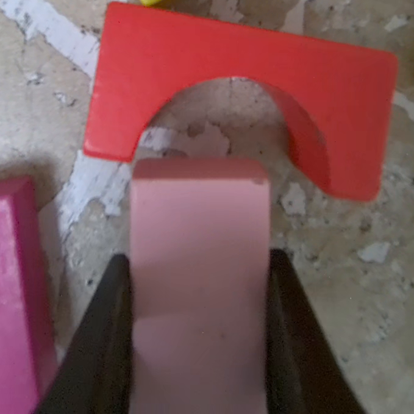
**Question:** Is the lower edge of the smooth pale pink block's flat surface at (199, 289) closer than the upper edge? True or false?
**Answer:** False

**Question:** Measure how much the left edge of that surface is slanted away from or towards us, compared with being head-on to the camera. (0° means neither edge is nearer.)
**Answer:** Towards by 1 degree

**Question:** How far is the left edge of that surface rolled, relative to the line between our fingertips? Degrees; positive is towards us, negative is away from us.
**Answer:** 0

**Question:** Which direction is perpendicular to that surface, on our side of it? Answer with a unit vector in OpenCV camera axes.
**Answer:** [0.04, 0.38, -0.93]

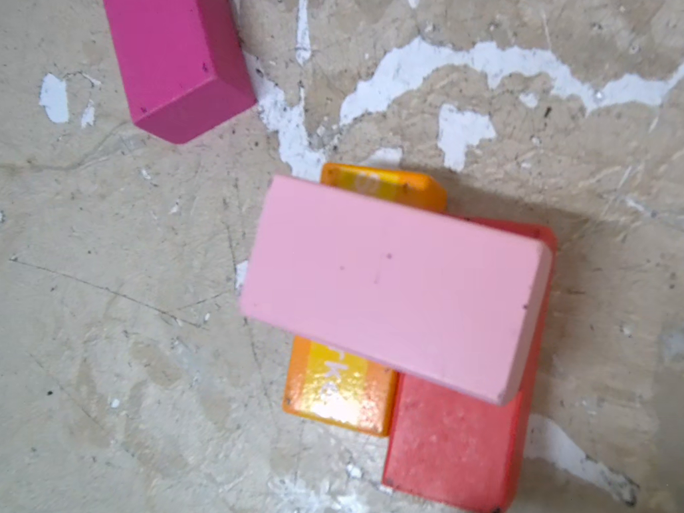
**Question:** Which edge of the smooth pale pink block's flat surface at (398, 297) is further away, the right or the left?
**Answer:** Left

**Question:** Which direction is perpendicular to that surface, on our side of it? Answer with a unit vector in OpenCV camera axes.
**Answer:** [-0.52, -0.13, -0.84]

